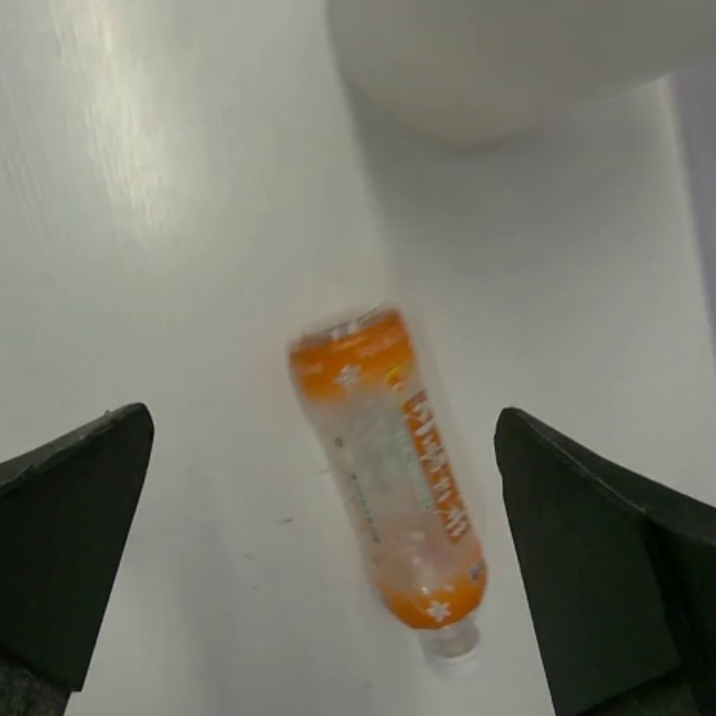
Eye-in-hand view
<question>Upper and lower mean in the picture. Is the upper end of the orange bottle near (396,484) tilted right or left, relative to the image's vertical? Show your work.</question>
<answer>Ends: upper (338,320); lower (463,672)
Result: left</answer>
